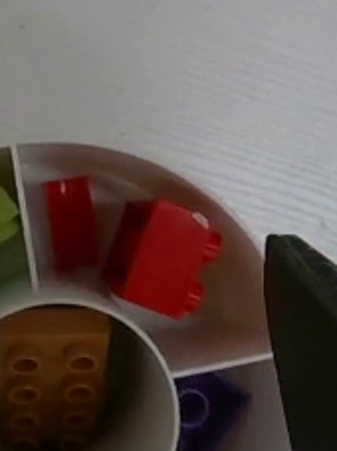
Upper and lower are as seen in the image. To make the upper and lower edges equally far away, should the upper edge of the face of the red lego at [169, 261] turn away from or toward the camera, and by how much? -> Turn it away from the camera by 4°
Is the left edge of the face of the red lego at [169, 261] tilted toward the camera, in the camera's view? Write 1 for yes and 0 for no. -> 1
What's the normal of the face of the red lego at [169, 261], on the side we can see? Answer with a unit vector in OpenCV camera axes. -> (0.18, 0.02, -0.98)
